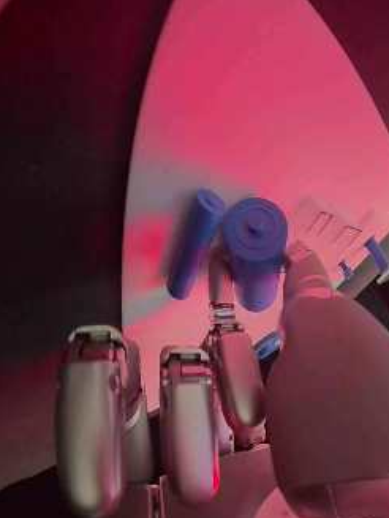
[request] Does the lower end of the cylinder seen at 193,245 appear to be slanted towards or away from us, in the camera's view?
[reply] away
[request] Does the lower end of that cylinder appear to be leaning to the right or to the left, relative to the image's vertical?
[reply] left
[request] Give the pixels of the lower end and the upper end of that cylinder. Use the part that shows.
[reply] 174,297 and 216,194
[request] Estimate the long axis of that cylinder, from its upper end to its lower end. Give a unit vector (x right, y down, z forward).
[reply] [-0.35, 0.68, 0.65]
